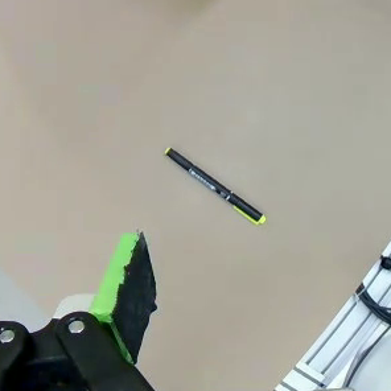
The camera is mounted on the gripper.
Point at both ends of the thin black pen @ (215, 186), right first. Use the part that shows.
(264, 222) and (166, 149)
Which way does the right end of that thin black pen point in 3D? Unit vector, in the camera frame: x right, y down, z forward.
(0.80, 0.60, 0.00)
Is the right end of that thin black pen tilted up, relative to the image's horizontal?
no
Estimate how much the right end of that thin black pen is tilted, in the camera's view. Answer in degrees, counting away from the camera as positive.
1
